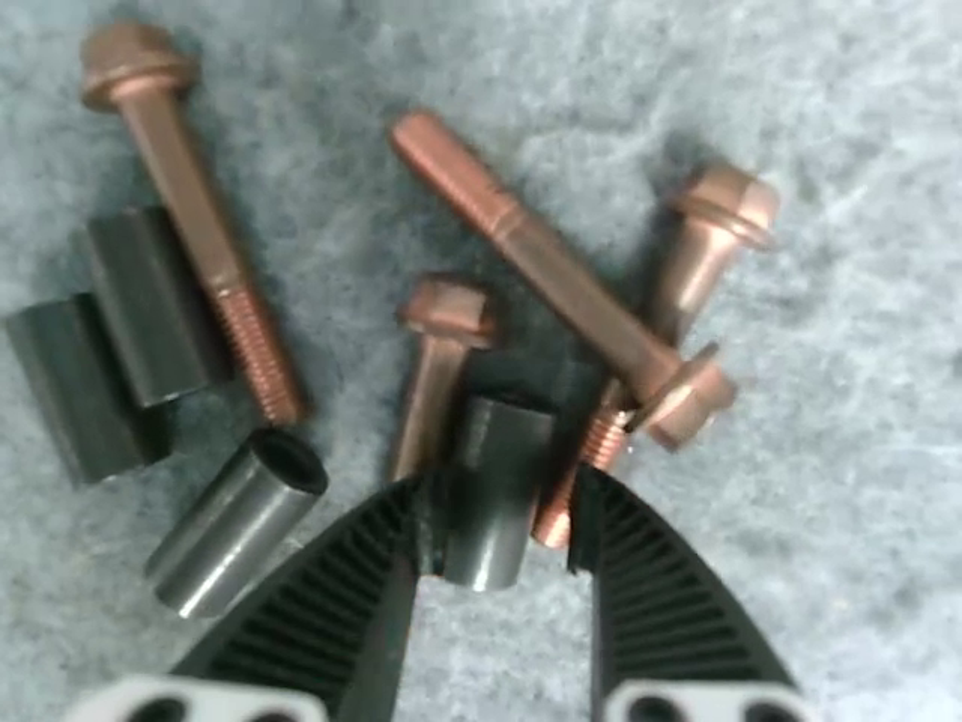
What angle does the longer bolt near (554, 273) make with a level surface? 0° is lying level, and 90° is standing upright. 4 deg.
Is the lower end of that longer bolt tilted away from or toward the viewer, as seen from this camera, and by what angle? 6 deg toward.
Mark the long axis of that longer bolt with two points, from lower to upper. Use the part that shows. (705, 425) and (401, 118)
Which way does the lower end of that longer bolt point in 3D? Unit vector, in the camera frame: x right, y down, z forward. (0.69, 0.72, -0.08)
